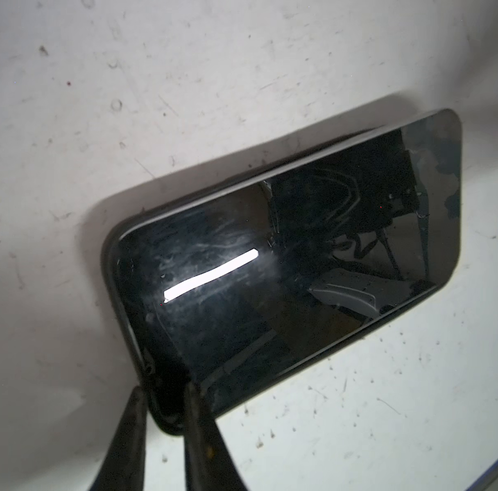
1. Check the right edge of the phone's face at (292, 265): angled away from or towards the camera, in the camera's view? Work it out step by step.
Normal (right, down, forward): [0.53, 0.18, -0.83]
Result: away
